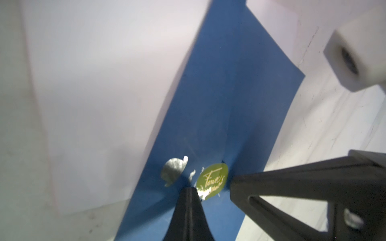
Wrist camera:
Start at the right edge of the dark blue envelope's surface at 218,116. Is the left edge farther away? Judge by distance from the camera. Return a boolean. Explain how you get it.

Normal (right, down, forward): [0.43, 0.20, -0.88]
Result: false

